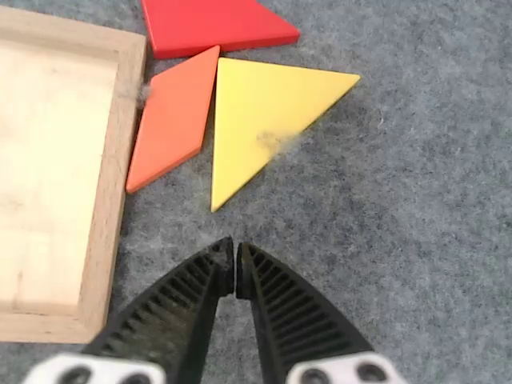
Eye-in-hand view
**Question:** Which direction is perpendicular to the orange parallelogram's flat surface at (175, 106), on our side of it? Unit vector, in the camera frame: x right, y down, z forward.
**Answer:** x=0.27, y=-0.26, z=-0.93

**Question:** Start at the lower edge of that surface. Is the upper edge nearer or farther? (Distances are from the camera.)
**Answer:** farther

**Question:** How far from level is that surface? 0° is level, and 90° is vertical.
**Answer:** 7°

